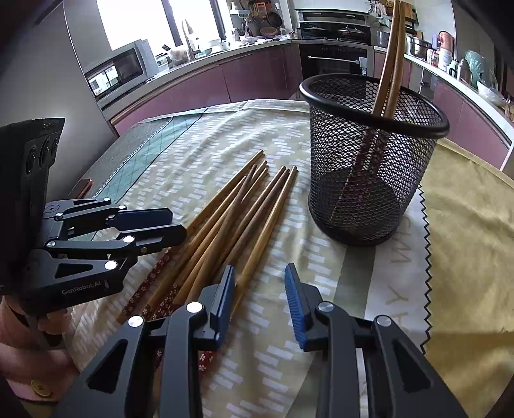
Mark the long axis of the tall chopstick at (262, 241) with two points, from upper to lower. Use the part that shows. (296, 166) and (228, 314)
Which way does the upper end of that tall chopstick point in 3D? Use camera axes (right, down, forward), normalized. x=0.39, y=-0.76, z=0.52
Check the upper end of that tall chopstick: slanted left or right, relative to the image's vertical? right
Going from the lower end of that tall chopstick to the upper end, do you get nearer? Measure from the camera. no
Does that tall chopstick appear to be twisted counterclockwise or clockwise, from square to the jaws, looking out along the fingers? clockwise
